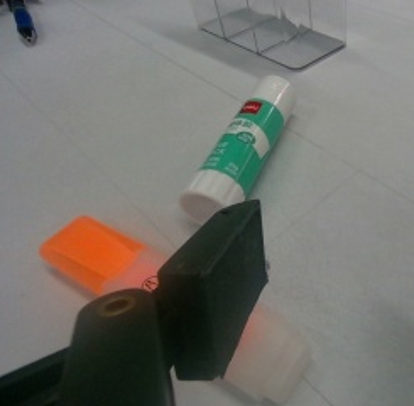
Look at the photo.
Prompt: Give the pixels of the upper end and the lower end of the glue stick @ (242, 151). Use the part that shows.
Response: (288, 82) and (195, 221)

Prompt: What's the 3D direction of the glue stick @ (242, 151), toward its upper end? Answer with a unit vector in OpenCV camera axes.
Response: (0.45, -0.72, 0.53)

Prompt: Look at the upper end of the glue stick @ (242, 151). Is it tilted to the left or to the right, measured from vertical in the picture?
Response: to the right

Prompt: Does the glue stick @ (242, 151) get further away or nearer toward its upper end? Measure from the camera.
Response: further away

